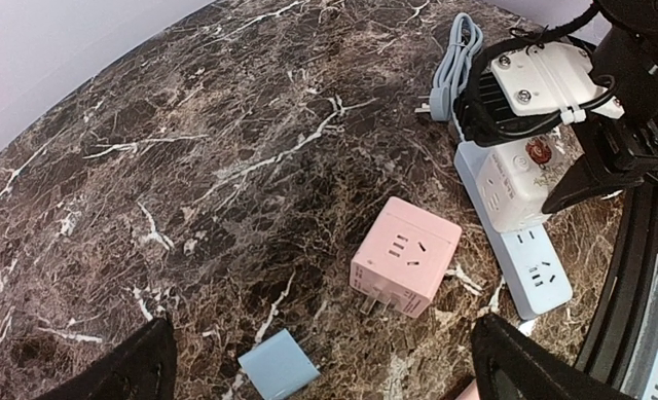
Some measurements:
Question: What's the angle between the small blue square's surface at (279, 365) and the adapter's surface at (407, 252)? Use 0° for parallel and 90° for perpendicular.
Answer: 0 deg

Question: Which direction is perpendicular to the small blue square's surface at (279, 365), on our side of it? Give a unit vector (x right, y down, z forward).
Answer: x=-0.04, y=-0.52, z=-0.85

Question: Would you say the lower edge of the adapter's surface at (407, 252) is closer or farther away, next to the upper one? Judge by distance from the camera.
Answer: Closer

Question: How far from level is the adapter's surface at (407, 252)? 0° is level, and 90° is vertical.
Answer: 0 deg

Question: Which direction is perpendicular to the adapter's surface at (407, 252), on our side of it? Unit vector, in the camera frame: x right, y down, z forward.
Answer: x=-0.04, y=-0.51, z=-0.86

